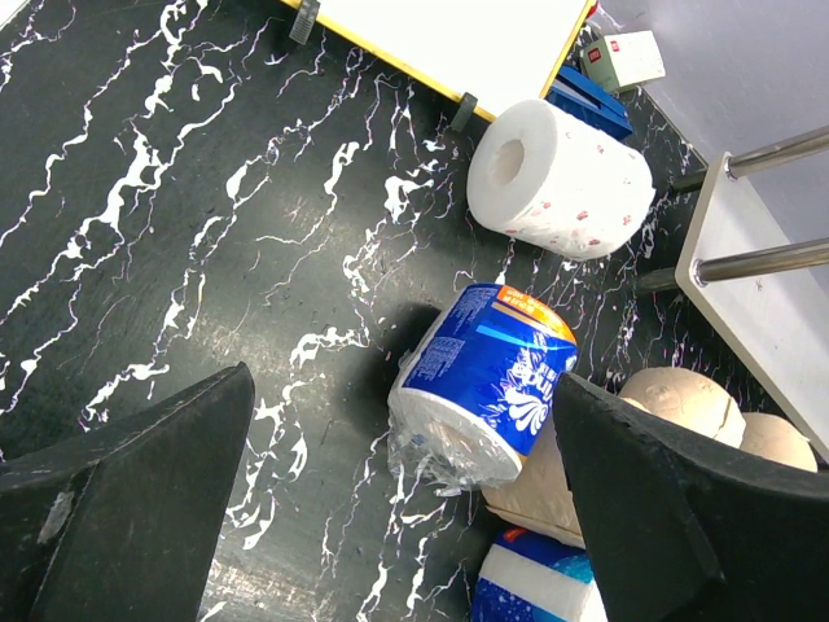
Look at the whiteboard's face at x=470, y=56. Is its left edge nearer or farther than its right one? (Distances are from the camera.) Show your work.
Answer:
Normal (right, down, forward): [0.41, 0.38, -0.83]
Result: nearer
